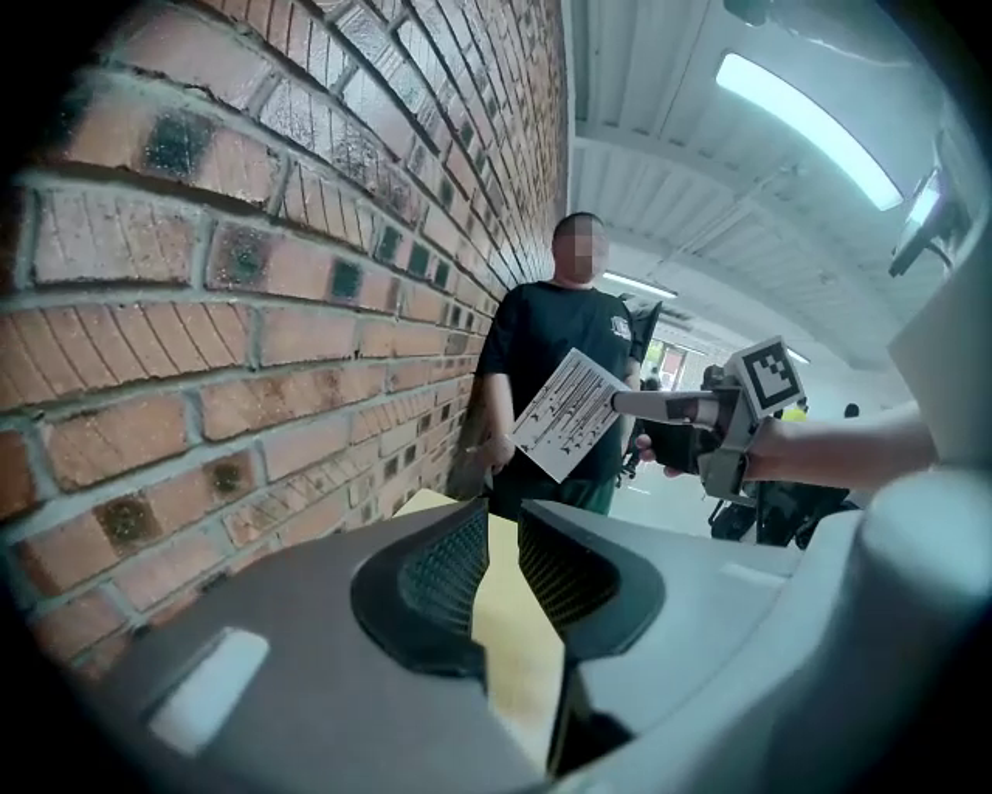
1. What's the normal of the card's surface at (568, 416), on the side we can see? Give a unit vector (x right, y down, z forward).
x=-0.36, y=-0.05, z=-0.93
